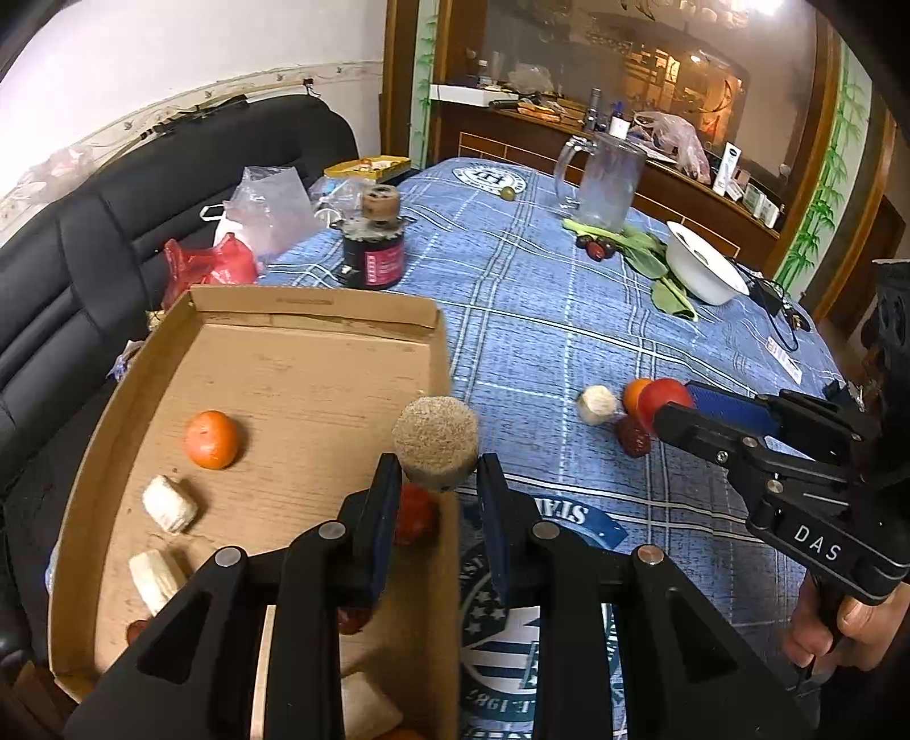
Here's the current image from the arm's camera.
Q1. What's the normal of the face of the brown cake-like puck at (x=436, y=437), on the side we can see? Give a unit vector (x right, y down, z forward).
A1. x=-0.04, y=-0.61, z=-0.79

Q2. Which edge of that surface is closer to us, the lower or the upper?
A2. lower

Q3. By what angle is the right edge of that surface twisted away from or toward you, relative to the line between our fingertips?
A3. toward by 5 deg

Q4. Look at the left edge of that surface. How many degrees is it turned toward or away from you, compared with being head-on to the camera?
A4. away by 5 deg

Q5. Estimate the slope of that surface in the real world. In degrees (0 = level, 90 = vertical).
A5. 12 deg

